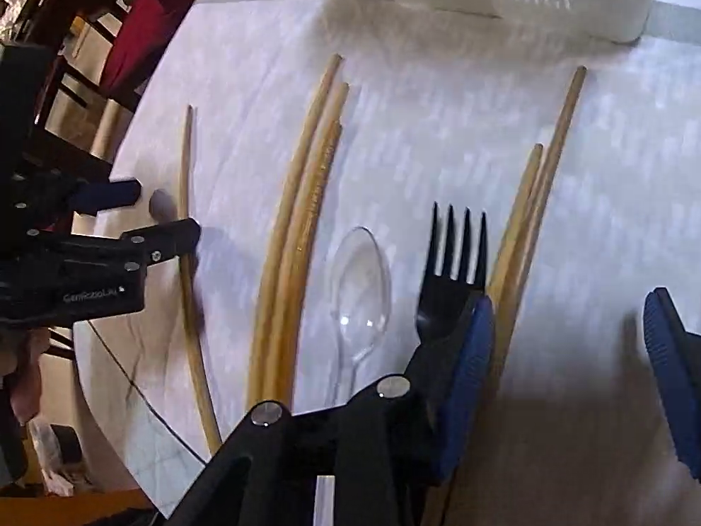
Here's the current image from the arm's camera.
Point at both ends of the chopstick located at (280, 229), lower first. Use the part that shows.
(253, 409) and (337, 54)
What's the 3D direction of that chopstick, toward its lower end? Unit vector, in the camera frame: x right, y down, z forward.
[-0.22, 0.97, -0.03]
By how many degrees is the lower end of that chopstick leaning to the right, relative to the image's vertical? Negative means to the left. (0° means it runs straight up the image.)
-13
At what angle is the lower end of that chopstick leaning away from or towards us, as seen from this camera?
Towards by 4°.
